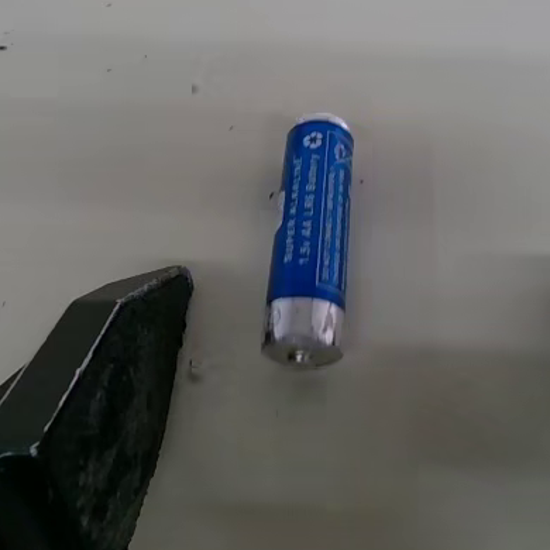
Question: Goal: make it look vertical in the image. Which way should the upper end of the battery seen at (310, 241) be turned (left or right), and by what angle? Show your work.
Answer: Ends: upper (319, 114); lower (300, 367)
Result: Turn it 4 deg left.

